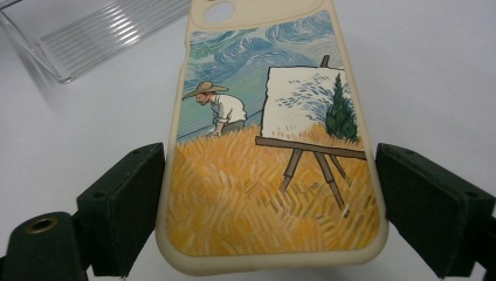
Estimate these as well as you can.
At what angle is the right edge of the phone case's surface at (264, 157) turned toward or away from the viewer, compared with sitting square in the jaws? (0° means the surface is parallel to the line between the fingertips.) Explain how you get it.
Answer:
Normal (right, down, forward): x=-0.10, y=-0.40, z=-0.91
Line between the fingertips: x=1.00, y=0.01, z=0.01
Result: 6° toward the viewer.
